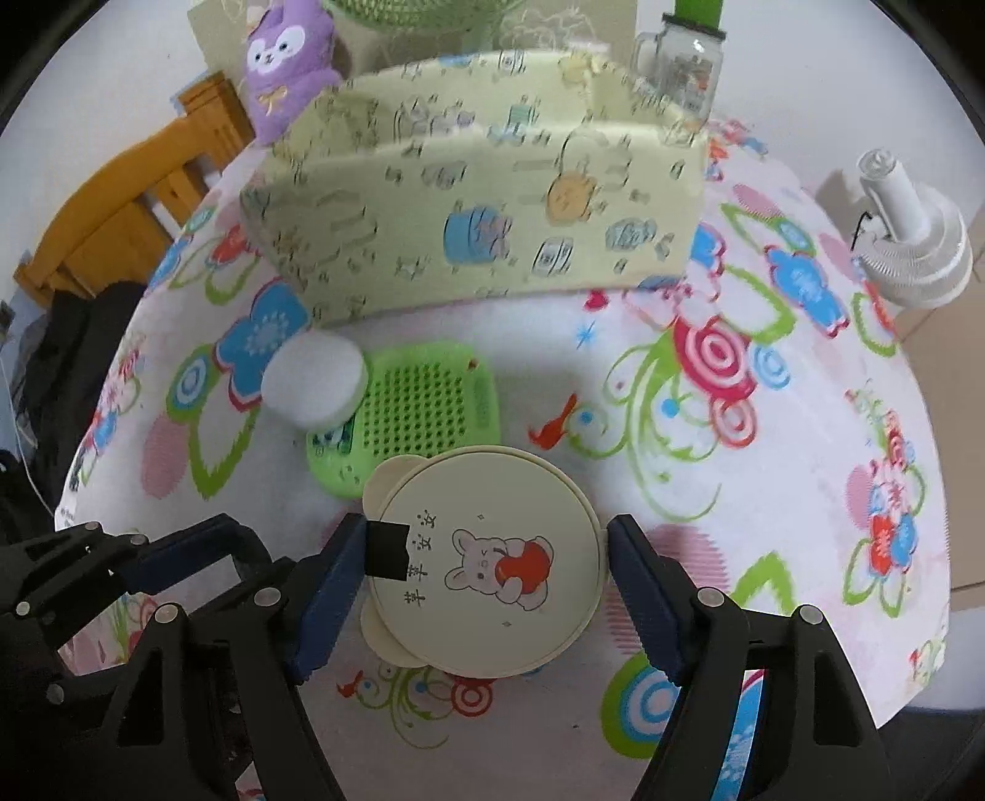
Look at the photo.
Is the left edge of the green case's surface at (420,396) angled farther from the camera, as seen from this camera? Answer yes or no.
Yes.
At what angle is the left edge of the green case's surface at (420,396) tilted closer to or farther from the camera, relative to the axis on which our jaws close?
Farther from the camera by 5°.
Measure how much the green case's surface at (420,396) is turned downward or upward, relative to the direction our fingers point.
Upward by 38°.
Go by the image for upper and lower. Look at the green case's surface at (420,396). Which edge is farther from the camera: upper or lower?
The upper edge.
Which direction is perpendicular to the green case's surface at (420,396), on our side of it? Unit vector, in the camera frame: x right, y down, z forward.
(-0.07, -0.44, -0.89)
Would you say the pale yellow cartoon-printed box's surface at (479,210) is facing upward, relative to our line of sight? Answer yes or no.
No.
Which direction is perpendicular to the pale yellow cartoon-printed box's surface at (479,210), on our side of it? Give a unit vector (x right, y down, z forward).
(0.08, 0.89, -0.44)
